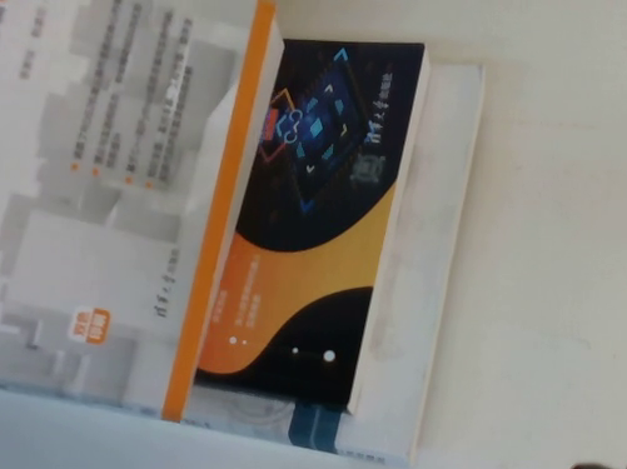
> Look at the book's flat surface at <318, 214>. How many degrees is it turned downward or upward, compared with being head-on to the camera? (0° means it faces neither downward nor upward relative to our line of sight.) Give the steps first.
Normal (right, down, forward): (-0.20, -0.42, -0.89)
Result: Up by 27 degrees
